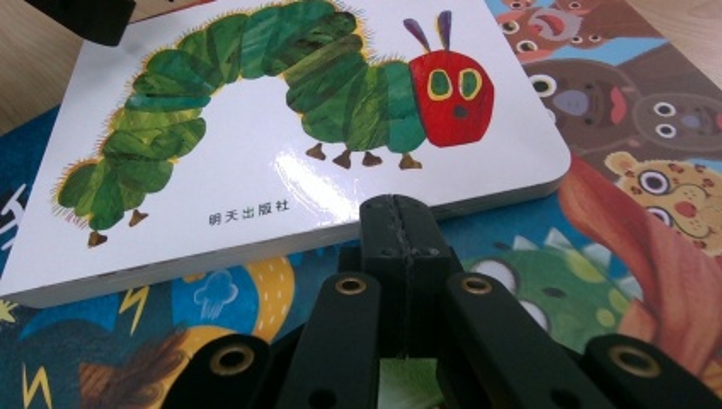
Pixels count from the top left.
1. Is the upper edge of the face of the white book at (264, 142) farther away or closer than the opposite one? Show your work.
Normal (right, down, forward): (-0.13, -0.47, -0.88)
Result: Farther away.
